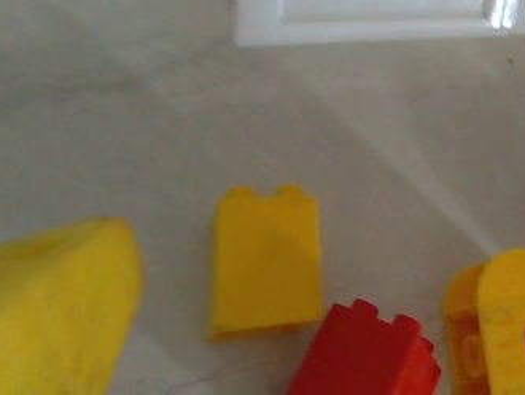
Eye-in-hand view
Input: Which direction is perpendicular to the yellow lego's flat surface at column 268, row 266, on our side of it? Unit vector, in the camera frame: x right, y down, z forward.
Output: (0.13, -0.26, -0.96)
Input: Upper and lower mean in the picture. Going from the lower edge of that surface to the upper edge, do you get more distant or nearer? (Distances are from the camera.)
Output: more distant
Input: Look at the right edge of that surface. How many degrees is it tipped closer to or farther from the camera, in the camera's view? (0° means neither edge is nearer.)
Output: farther by 8°
